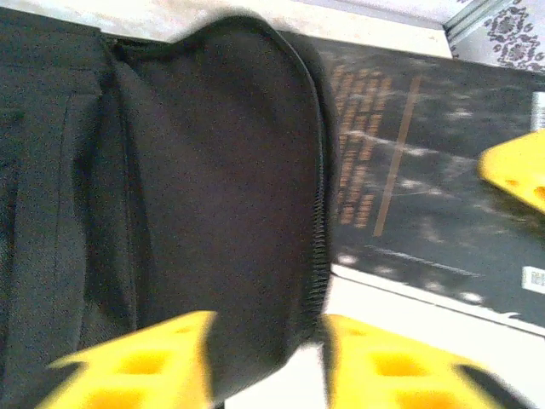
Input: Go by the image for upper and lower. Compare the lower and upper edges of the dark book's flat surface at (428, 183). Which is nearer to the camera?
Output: The lower edge.
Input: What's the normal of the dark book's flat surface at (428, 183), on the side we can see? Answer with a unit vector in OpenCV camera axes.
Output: (-0.10, -0.36, -0.93)
